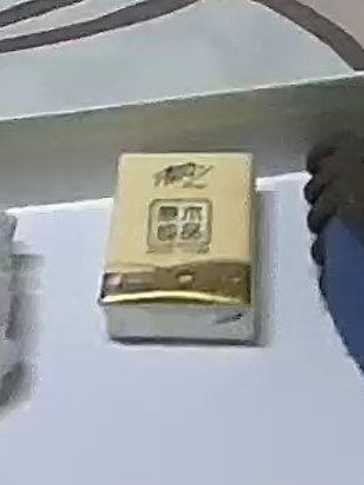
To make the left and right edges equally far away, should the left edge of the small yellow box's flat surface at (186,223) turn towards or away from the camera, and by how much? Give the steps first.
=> Normal (right, down, forward): [-0.06, -0.60, -0.80]
Result: turn it 4 degrees towards the camera
